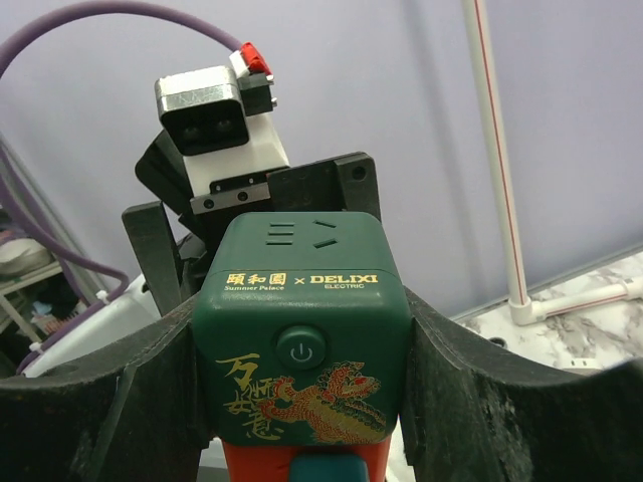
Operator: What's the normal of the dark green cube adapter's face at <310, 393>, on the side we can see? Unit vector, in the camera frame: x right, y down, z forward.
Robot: x=0.02, y=0.41, z=-0.91
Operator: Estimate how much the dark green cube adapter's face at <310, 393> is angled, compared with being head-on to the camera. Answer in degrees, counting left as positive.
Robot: 0
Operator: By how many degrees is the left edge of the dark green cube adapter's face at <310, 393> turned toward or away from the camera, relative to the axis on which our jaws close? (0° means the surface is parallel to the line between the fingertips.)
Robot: Toward the camera by 1 degree.
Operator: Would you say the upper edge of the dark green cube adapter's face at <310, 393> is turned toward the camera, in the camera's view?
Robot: Yes.
